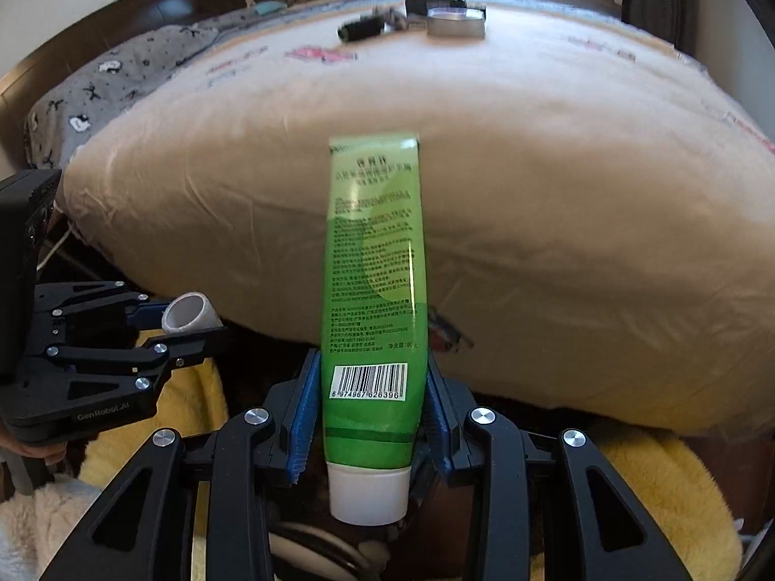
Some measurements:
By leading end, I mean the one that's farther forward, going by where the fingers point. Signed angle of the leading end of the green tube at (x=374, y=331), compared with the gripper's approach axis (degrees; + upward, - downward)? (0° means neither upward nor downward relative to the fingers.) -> 54
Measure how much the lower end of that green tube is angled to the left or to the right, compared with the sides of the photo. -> 1° left
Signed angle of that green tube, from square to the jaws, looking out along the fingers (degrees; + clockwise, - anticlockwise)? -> 2
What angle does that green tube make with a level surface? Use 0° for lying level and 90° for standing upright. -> 13°
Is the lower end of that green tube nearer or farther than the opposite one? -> nearer
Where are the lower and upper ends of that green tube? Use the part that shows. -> (x=369, y=525) and (x=376, y=134)
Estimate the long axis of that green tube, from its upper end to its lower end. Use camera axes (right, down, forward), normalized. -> [0.00, 0.94, -0.34]
